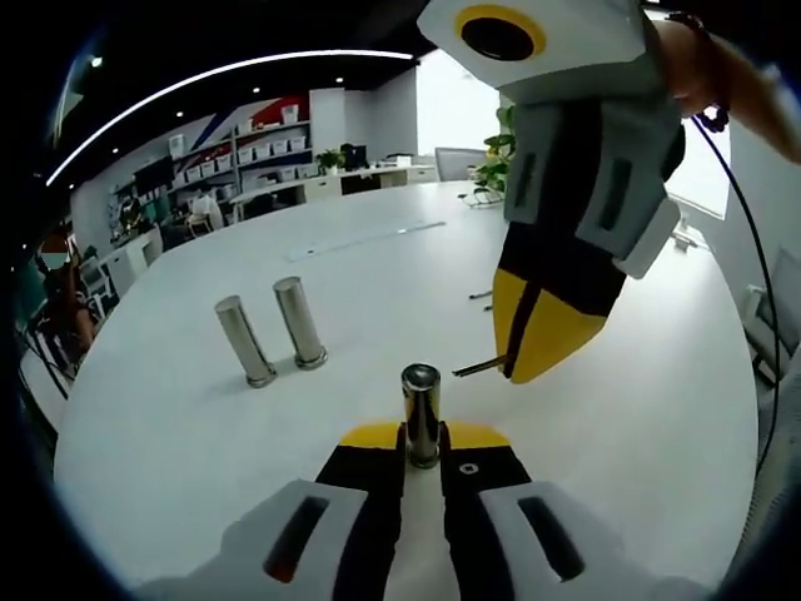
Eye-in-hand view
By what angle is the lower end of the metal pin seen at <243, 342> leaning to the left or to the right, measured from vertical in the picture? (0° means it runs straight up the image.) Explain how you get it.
Ends: lower <266, 384>; upper <224, 299>
Result: 26° to the right
